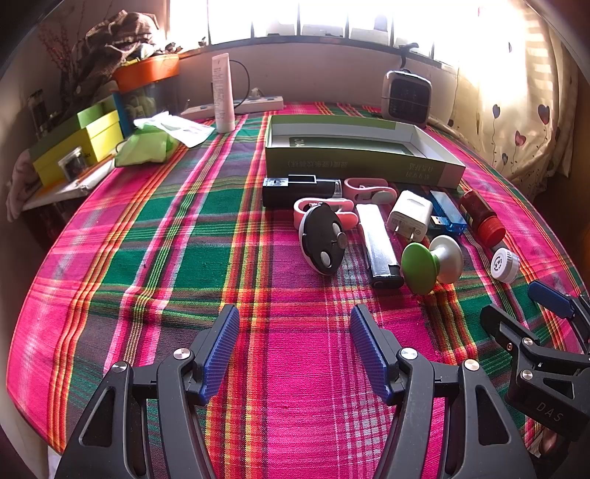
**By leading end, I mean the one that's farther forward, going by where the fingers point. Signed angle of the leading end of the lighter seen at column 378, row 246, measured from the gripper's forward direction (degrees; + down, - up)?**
-32

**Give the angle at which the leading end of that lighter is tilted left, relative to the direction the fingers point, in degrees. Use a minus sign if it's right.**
-5

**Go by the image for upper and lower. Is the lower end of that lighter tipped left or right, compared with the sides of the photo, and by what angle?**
14° right

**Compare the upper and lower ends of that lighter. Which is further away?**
the upper end

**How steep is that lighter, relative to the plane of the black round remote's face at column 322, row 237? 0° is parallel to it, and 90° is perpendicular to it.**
17°

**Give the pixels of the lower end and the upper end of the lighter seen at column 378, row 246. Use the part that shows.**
column 388, row 290 and column 365, row 201

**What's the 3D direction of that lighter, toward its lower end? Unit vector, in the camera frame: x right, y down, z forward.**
(-0.07, 0.70, -0.72)

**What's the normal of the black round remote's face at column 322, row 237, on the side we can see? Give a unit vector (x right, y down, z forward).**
(0.69, -0.21, -0.69)

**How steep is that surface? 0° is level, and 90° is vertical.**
51°

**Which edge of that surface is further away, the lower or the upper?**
the upper edge

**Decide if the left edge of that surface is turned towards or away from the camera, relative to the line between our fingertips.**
towards the camera

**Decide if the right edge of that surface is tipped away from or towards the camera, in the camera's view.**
away from the camera

